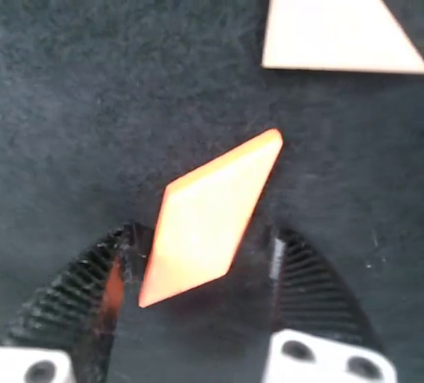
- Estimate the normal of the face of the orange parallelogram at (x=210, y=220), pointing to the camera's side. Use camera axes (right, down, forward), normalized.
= [-0.01, 0.50, -0.86]
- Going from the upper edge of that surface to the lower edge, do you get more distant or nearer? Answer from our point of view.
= more distant
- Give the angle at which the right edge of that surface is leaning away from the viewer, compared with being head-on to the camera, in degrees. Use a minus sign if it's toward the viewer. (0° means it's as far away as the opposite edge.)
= -1
